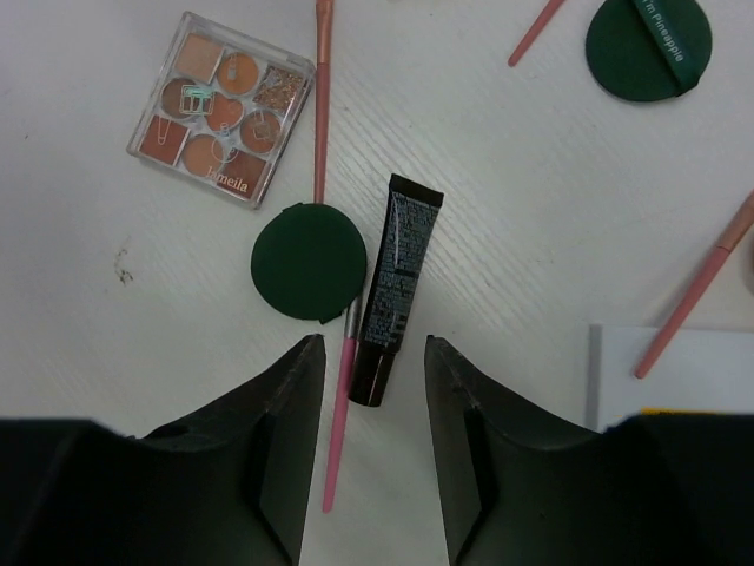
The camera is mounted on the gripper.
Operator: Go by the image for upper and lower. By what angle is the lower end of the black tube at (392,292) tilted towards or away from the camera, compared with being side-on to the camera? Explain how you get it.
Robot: Ends: lower (362,405); upper (421,180)
Axis, upper to lower (right, down, forward): x=-0.25, y=0.97, z=0.01
Result: 2° away from the camera
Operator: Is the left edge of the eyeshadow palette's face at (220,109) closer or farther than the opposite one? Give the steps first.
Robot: Normal (right, down, forward): x=-0.07, y=-0.02, z=-1.00
Result: Farther
